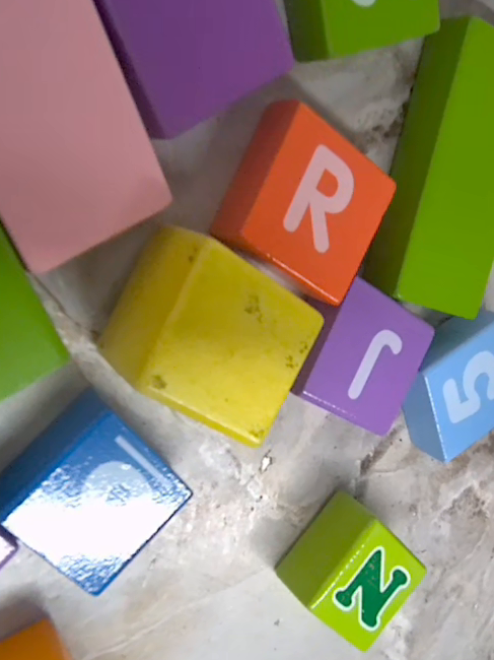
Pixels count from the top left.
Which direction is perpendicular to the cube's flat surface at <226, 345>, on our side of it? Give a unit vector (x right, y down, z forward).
x=0.43, y=0.21, z=-0.88

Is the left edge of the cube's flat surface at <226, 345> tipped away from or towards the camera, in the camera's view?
towards

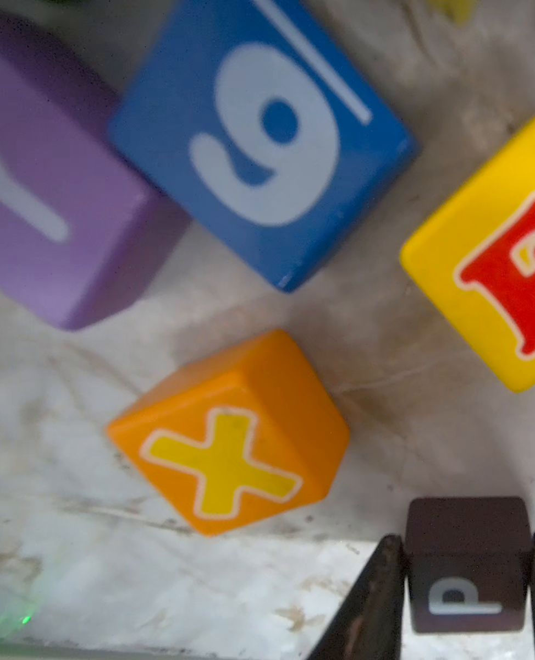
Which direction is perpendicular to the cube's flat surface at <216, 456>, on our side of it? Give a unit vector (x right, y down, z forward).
x=-0.42, y=0.40, z=-0.82

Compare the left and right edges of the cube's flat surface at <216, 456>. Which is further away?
left

